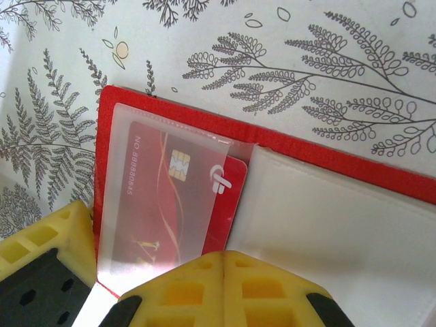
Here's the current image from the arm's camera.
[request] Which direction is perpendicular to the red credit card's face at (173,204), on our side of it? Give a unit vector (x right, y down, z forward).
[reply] (-0.47, 0.19, -0.86)
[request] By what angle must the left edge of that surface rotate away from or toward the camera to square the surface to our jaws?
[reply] turn it toward the camera by 28°
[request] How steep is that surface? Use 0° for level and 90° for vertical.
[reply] 3°
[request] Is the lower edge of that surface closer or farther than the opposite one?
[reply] farther
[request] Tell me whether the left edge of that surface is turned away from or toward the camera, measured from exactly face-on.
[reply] away
